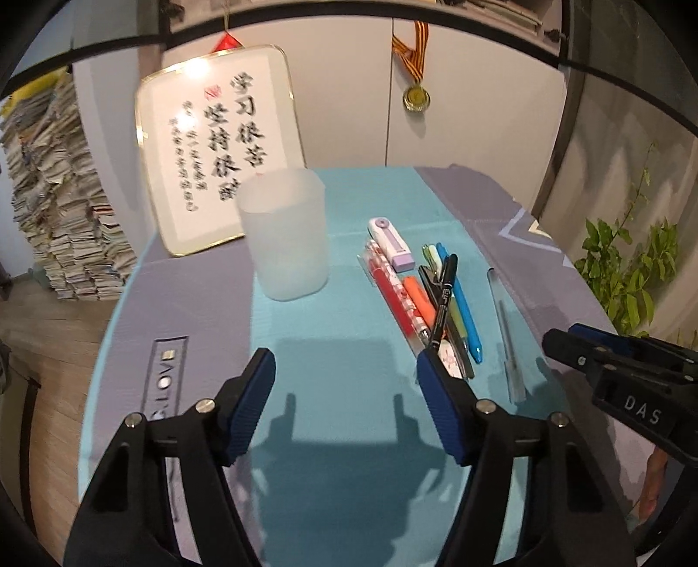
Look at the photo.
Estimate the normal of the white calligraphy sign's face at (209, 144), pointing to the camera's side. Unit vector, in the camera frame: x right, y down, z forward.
[0.37, 0.32, -0.87]
